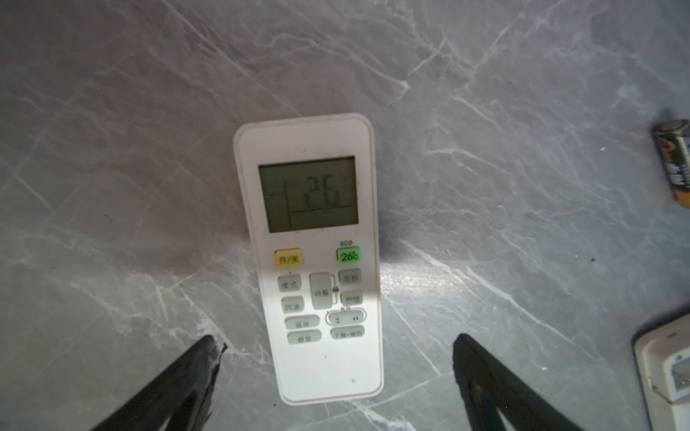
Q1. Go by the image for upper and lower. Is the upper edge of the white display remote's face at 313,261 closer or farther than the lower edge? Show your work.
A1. Normal (right, down, forward): (0.09, 0.28, -0.96)
Result: closer

